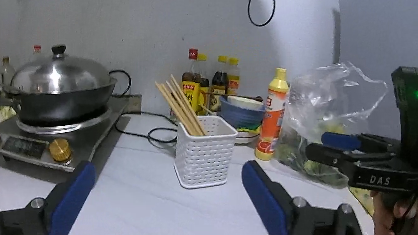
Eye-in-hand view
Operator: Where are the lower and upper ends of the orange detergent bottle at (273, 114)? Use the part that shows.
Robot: (262, 160) and (280, 68)
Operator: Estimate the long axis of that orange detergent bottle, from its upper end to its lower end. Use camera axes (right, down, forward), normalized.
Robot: x=-0.11, y=0.94, z=0.31
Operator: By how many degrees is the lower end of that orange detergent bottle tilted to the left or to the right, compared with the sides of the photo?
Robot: to the left by 11 degrees
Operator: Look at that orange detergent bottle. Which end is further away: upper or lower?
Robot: the lower end
